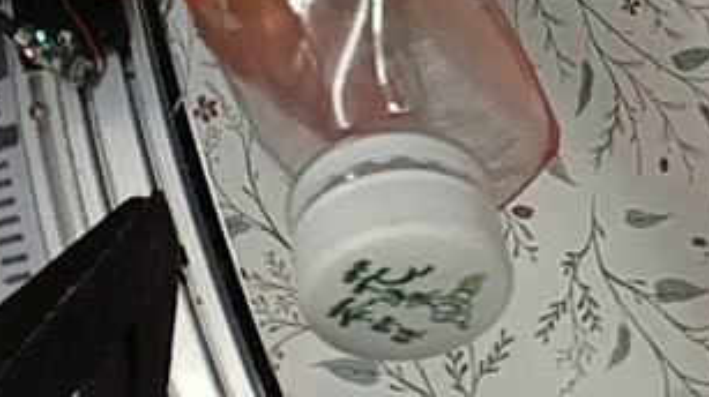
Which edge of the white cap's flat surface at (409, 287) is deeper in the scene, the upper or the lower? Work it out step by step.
Normal (right, down, forward): [0.02, 0.70, -0.71]
Result: the lower edge
